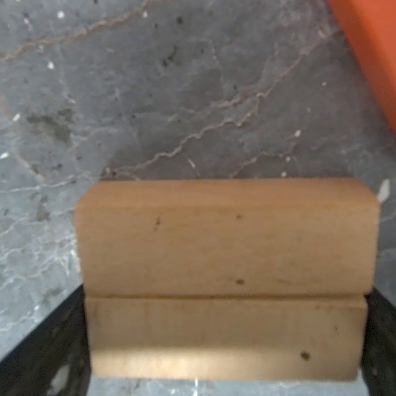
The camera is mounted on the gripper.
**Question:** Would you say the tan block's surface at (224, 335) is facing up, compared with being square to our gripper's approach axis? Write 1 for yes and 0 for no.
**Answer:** 1

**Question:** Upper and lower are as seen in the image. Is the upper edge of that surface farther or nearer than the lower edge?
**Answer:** Nearer.

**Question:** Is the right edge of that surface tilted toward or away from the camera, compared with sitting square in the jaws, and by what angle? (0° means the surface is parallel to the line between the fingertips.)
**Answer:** 2° toward.

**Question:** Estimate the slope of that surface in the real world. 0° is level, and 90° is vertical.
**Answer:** 2°.

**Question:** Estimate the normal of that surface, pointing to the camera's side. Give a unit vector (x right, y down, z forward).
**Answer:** [-0.11, 0.41, -0.90]

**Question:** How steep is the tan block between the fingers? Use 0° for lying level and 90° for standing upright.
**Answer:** 0°.

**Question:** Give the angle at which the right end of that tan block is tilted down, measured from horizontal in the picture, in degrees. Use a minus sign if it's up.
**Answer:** 0

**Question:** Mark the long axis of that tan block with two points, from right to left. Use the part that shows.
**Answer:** (374, 339) and (76, 342)

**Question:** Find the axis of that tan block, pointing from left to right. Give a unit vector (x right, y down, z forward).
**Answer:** [0.99, -0.01, -0.12]

